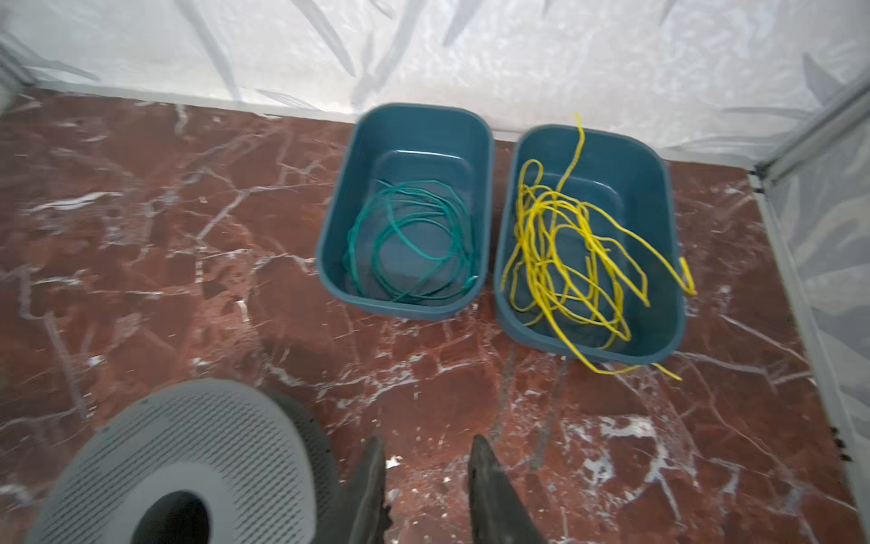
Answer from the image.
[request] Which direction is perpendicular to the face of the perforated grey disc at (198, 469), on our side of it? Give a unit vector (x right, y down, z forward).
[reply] x=0.00, y=-0.42, z=-0.91
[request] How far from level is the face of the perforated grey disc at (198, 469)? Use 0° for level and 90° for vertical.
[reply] 1°
